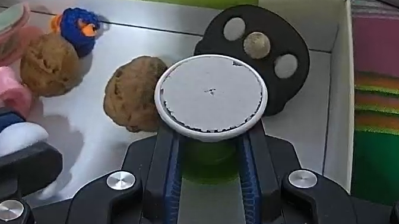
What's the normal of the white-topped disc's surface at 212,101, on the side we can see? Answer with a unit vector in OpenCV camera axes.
[-0.04, -0.61, -0.79]
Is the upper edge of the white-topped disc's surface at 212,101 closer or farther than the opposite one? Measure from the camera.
farther
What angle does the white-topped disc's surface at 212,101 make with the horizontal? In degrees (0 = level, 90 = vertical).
9 degrees
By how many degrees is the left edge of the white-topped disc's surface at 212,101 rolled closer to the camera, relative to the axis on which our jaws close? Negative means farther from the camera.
-2
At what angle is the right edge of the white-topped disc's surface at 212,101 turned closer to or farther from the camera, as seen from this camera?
closer to the camera by 1 degree
